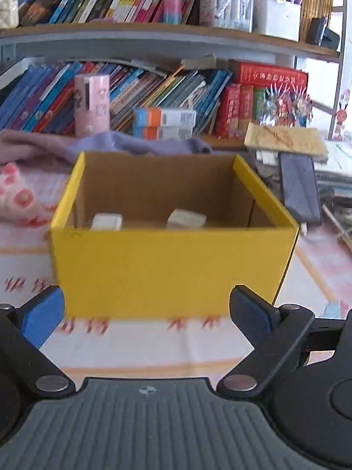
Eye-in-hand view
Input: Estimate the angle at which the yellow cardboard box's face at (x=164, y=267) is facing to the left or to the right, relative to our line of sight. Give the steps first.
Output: Normal (right, down, forward): [0.13, 0.57, -0.81]
Result: right by 7°
